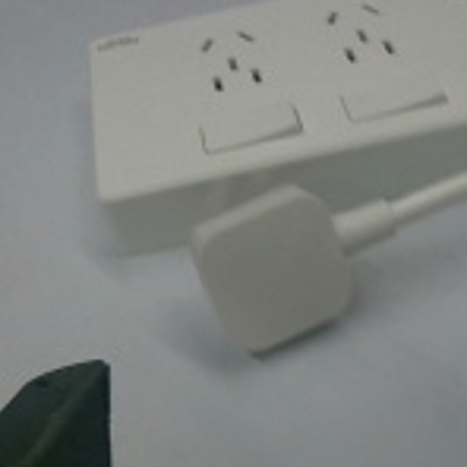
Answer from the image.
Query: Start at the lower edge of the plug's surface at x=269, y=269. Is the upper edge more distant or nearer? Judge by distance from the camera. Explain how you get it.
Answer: Normal (right, down, forward): [0.16, 0.24, -0.96]
Result: Nearer
